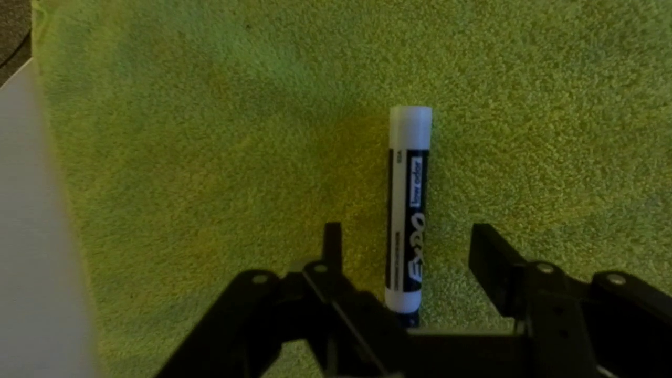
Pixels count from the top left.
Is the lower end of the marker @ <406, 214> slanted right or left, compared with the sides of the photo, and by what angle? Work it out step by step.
Ends: lower <402, 326>; upper <410, 106>
Result: 2° left
